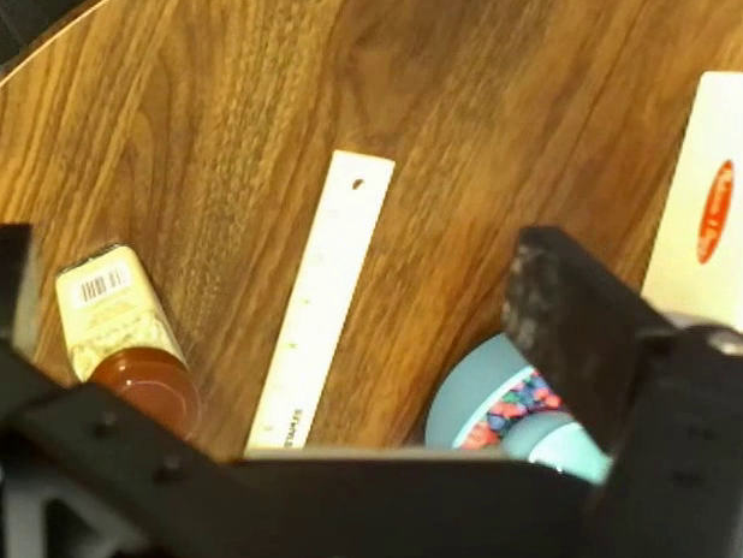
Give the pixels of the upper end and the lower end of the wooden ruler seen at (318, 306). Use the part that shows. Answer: (368, 154) and (268, 463)
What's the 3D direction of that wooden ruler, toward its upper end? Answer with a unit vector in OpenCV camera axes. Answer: x=0.31, y=-0.89, z=-0.33
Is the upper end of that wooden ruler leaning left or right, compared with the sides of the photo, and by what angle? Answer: 18° right.
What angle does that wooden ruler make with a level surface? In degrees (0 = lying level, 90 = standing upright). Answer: 1°.
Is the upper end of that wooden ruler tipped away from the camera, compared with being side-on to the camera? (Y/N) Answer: N
